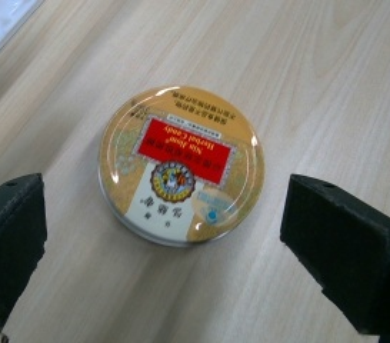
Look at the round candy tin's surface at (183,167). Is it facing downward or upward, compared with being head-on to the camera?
up
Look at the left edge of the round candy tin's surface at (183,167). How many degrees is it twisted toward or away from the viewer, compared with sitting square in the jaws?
toward by 3 degrees
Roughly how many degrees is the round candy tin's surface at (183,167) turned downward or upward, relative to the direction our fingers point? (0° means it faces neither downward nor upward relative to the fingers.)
up by 38 degrees
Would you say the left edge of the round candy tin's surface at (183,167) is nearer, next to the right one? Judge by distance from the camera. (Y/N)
Y
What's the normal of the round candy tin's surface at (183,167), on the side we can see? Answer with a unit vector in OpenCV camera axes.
[0.23, -0.33, -0.92]
